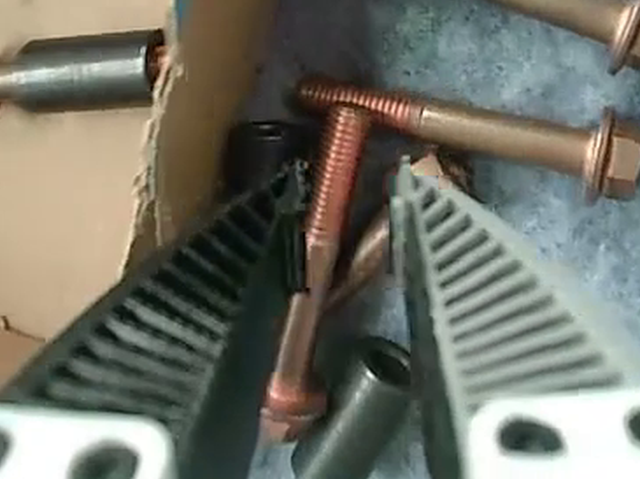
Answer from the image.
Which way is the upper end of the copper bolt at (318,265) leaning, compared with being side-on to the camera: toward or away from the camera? toward
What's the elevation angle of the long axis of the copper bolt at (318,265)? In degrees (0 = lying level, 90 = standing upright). 4 deg
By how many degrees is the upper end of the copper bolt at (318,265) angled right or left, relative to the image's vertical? 11 deg right
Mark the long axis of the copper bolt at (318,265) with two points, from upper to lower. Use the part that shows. (349,106) and (283,442)
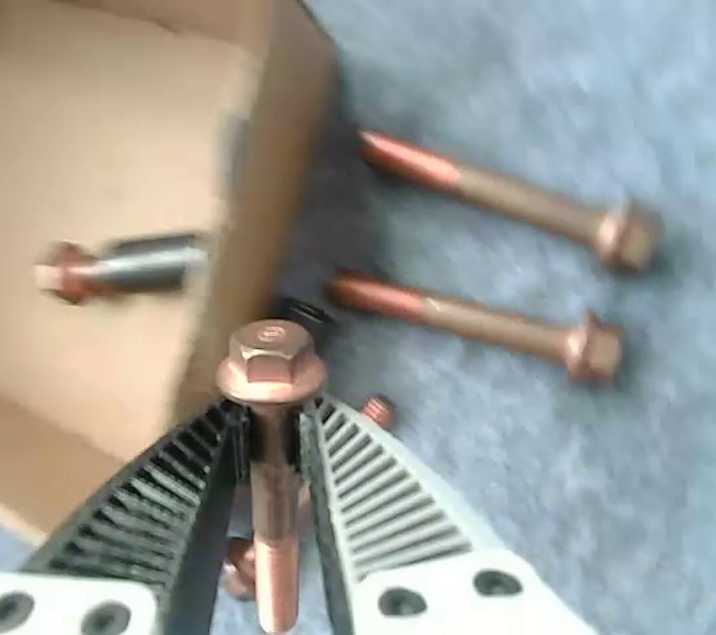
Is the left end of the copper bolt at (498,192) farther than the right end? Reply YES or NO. YES
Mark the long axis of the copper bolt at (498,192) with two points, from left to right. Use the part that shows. (358,142) and (656,249)
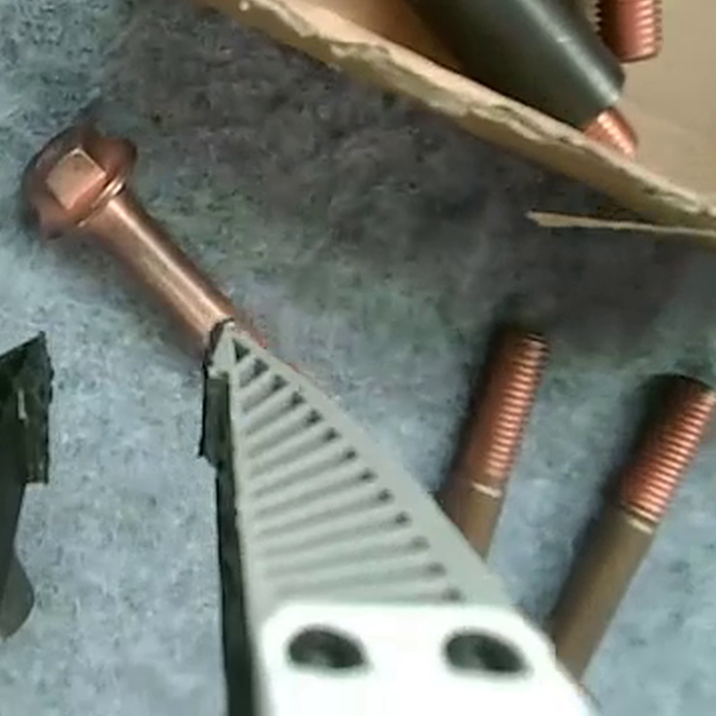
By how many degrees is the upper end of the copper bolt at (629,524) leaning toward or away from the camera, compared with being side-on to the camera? 5 deg toward
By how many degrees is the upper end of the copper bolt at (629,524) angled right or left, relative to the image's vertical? 28 deg right
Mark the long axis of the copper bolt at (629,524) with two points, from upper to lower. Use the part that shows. (702,384) and (555,663)
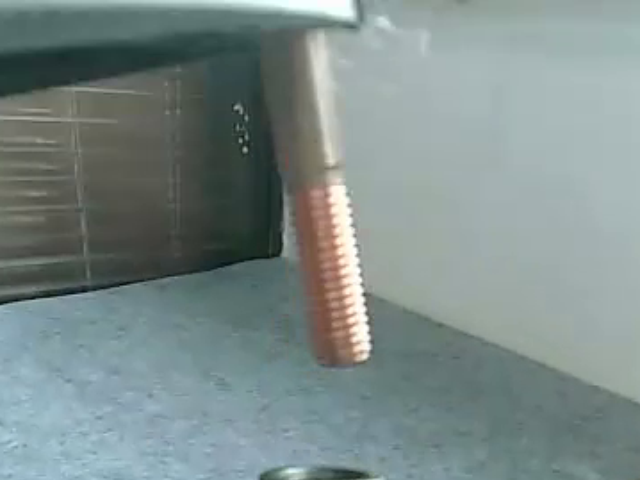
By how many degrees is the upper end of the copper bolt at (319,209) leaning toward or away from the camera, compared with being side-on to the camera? 5 deg away
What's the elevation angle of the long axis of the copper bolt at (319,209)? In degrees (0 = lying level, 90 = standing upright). 70 deg
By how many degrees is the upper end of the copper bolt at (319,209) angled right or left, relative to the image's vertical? 10 deg left
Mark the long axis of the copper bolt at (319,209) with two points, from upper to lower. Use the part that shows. (288,32) and (347,366)
